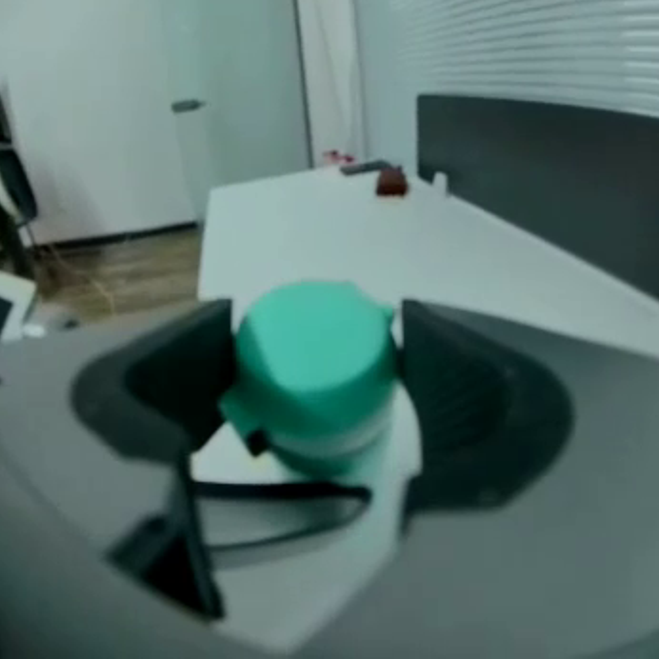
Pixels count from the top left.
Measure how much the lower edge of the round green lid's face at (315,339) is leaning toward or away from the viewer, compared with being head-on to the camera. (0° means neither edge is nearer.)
Toward by 20°.

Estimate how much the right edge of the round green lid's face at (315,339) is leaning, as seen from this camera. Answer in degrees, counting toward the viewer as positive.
2

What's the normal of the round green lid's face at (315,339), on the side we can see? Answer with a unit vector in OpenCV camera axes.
(0.00, -0.37, -0.93)

